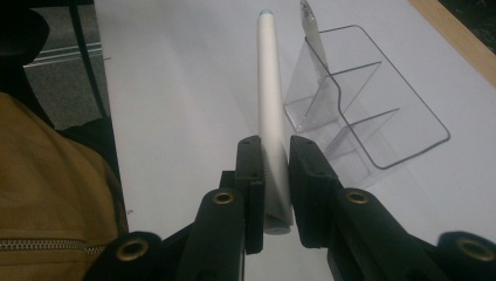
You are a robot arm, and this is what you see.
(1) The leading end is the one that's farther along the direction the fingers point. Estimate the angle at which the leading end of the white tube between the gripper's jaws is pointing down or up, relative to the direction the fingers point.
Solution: 43 deg up
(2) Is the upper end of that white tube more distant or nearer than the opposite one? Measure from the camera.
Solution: more distant
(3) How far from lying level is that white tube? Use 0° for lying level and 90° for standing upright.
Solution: 1 deg
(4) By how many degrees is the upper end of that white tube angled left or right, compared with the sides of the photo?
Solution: 4 deg left
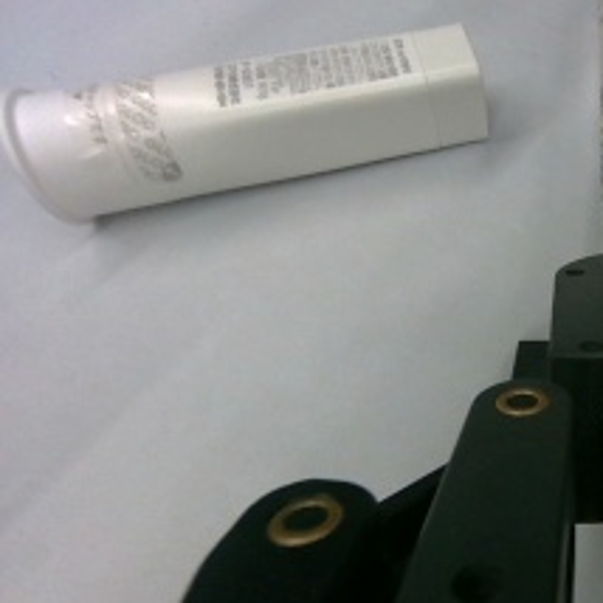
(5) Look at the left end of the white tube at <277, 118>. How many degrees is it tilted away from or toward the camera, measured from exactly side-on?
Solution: 8 deg away from the camera
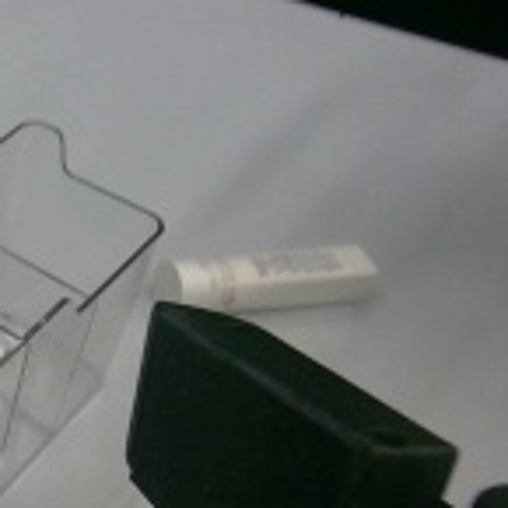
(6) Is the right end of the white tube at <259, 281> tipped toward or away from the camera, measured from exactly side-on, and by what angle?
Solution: 34 deg away from the camera
